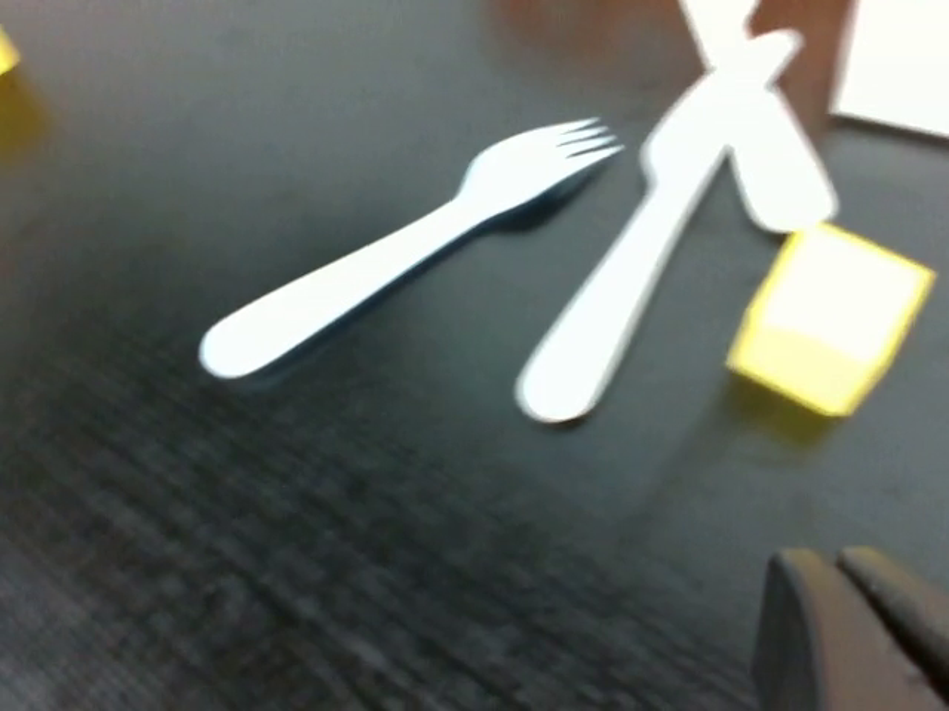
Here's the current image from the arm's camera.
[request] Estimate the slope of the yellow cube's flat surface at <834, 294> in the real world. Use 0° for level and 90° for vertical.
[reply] 3 deg.
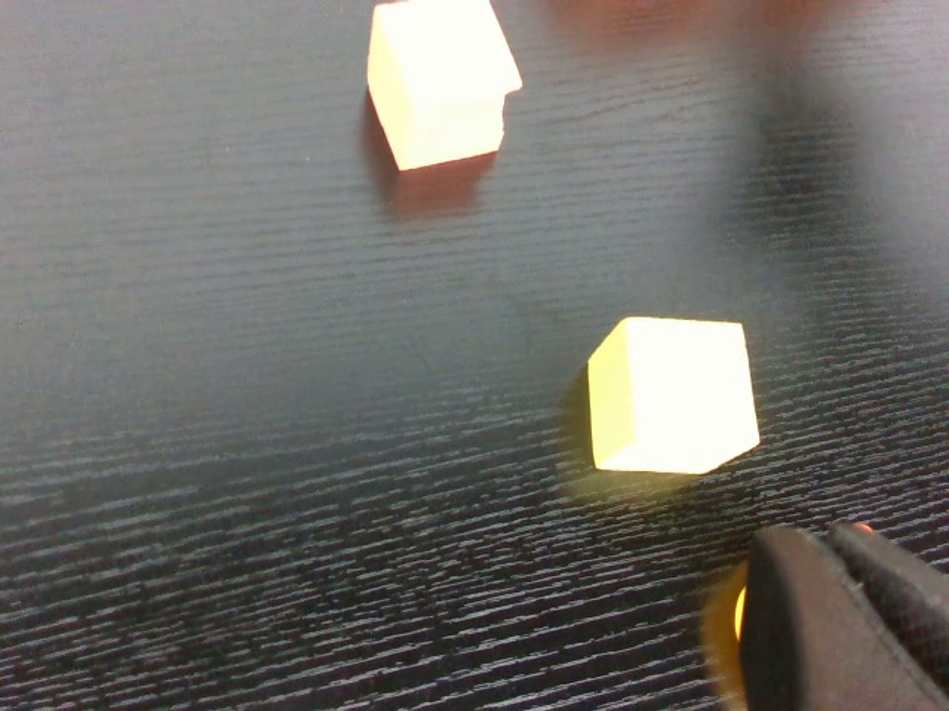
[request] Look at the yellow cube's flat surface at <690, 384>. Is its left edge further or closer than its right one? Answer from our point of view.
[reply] Closer.
